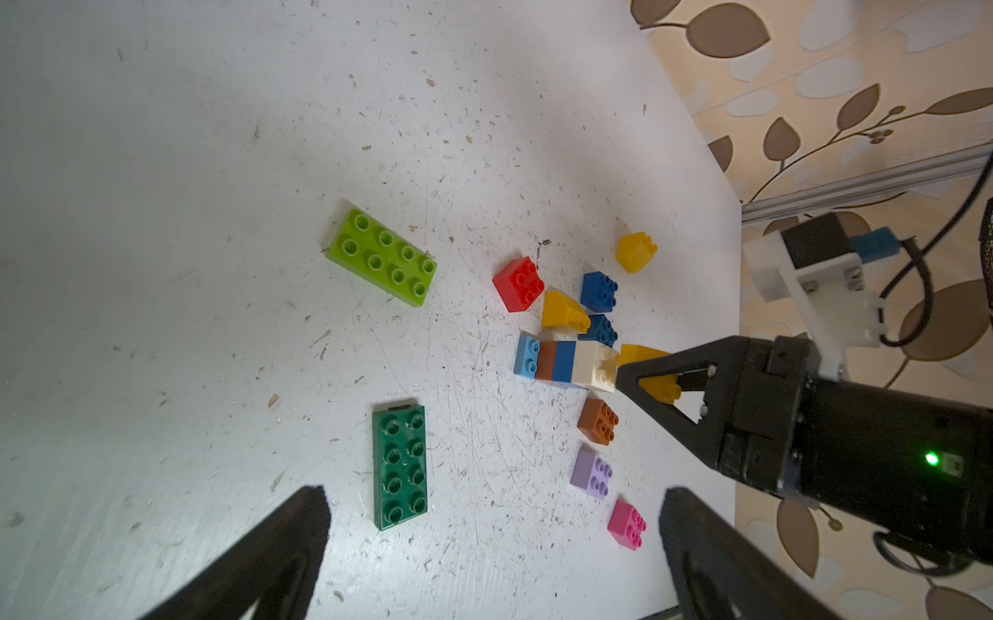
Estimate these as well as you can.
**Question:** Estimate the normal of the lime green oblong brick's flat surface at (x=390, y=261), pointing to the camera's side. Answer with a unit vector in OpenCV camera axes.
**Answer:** [0.64, -0.06, -0.76]

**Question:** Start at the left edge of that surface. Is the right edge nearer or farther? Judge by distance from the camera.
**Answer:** farther

